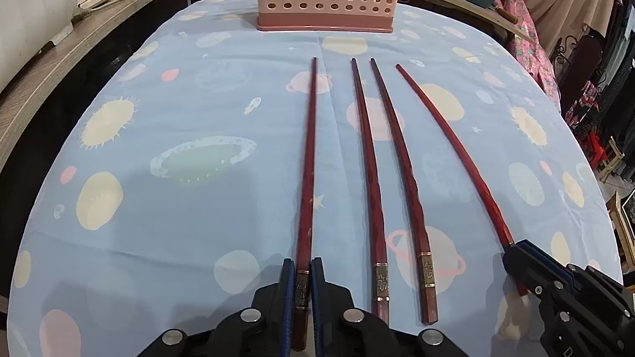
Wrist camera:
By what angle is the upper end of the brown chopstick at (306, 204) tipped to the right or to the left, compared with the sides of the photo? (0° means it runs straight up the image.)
Right by 3°.

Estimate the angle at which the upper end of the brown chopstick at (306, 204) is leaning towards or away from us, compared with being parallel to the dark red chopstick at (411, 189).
Away by 1°.

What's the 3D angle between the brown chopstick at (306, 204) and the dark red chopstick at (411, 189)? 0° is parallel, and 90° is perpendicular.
2°.

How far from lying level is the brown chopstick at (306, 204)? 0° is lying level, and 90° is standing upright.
1°.

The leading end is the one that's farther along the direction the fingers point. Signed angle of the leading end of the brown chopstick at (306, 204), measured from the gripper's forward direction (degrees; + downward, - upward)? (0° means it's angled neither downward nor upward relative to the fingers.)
-44

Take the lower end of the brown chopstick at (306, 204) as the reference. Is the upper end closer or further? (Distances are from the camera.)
Further.

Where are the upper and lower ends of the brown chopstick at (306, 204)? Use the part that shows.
(314, 57) and (297, 351)

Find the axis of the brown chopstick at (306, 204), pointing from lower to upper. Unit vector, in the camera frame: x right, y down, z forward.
(0.03, -0.82, 0.57)

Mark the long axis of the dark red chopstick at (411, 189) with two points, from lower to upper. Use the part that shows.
(430, 324) and (371, 59)

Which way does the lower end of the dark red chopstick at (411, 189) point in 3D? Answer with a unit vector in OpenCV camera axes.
(0.01, 0.83, -0.56)

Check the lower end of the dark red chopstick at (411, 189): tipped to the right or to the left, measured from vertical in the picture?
Right.

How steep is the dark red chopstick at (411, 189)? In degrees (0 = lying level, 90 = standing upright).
0°.

